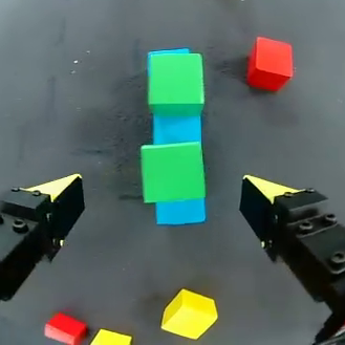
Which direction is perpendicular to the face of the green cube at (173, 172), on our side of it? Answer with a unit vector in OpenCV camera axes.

(-0.04, -0.02, -1.00)

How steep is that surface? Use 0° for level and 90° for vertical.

2°

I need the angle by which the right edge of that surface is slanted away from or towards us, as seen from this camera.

towards us by 2°

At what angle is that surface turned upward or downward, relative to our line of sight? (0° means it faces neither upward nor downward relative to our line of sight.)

upward by 1°

